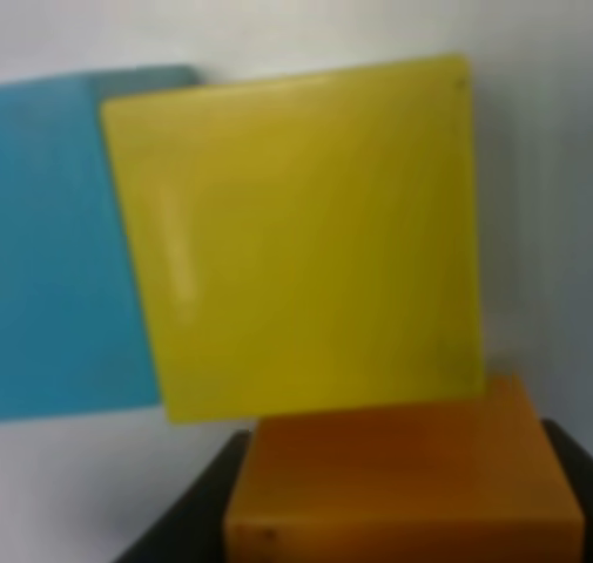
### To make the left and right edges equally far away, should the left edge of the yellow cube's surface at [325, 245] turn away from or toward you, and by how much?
turn it toward me by 5°

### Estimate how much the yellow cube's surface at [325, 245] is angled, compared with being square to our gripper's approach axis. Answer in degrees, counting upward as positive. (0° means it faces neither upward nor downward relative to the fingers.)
5

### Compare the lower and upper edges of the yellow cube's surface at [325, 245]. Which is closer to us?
the upper edge

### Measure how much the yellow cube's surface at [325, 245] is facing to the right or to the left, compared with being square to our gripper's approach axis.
to the left by 3°

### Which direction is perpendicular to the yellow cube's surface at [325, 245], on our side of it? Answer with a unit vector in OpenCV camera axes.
[-0.12, 0.31, -0.94]

